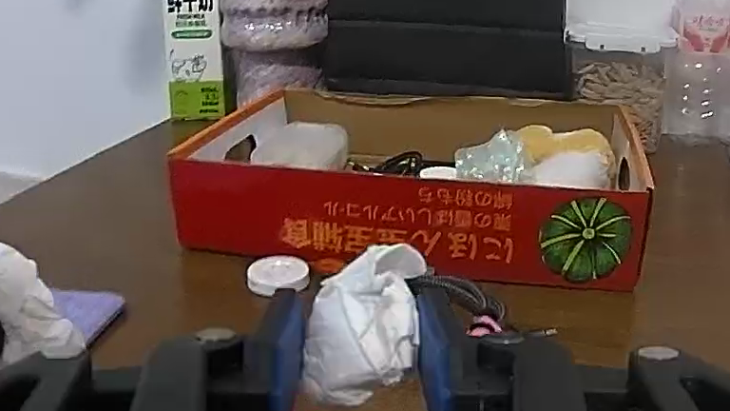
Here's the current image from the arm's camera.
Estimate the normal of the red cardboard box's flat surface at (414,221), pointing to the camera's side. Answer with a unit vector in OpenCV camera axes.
x=-0.25, y=0.42, z=-0.87
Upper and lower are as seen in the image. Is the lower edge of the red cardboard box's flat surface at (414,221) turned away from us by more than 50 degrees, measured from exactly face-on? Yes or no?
No.
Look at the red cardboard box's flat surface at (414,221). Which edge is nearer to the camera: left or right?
Right.
